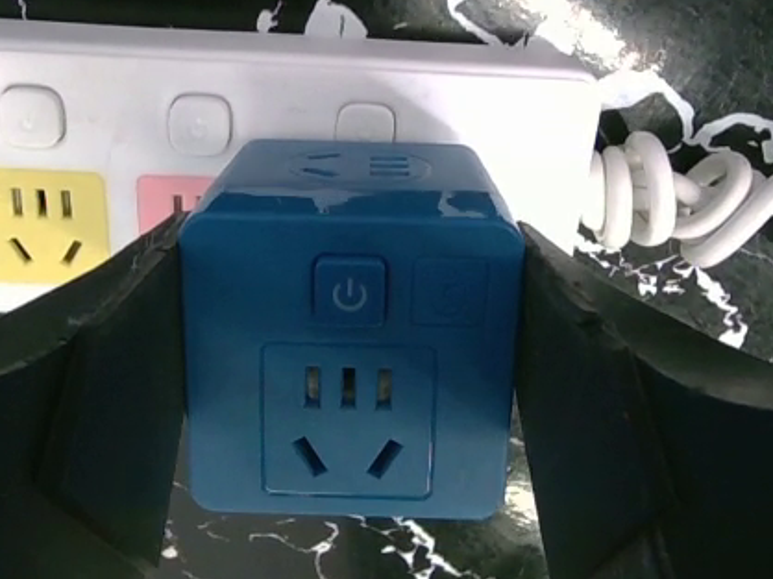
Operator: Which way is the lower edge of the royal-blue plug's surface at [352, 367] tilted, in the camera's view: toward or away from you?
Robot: away from me
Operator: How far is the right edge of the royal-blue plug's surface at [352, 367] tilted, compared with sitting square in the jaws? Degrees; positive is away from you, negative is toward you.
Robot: 0
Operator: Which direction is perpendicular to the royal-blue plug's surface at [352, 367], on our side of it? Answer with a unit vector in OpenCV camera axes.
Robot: (0.03, 0.36, -0.93)
